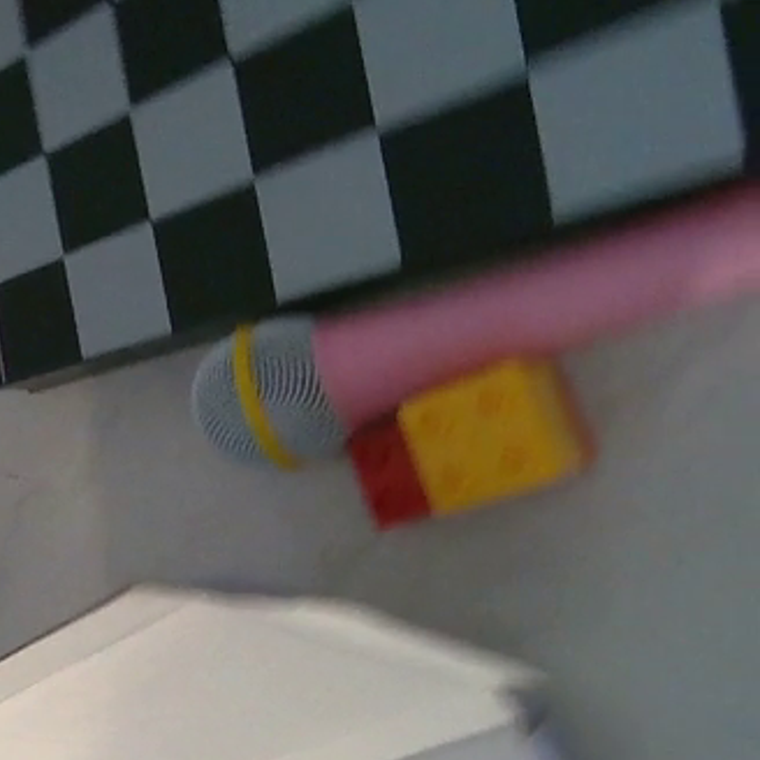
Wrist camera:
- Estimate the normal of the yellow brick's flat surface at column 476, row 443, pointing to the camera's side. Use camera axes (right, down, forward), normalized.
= x=-0.35, y=-0.01, z=-0.94
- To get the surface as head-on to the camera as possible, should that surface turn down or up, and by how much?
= turn it 3 degrees up
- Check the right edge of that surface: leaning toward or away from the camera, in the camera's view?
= toward
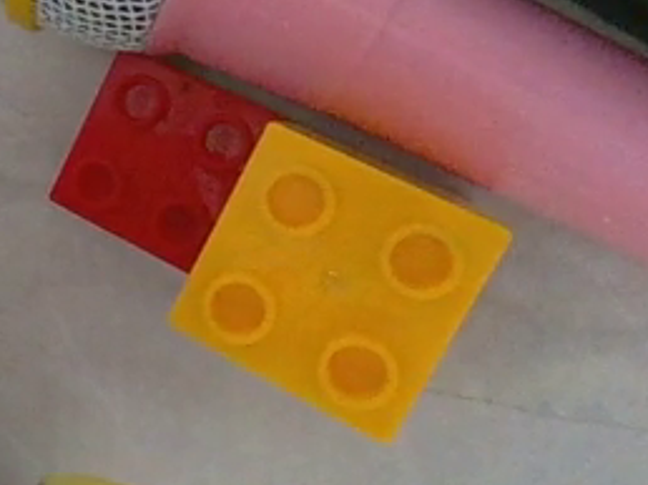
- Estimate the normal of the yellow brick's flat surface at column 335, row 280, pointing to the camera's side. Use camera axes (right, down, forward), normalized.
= x=0.01, y=0.08, z=-1.00
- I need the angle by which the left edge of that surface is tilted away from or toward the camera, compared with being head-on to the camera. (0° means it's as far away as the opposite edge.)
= 1 degree toward
